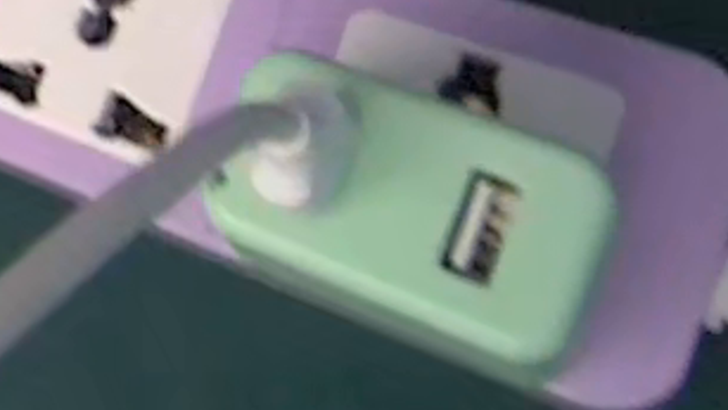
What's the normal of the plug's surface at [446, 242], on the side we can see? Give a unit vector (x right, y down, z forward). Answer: (-0.15, 0.00, -0.99)
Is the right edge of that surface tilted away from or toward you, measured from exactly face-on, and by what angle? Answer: 7° toward me
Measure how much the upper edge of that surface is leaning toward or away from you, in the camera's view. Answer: 1° toward me
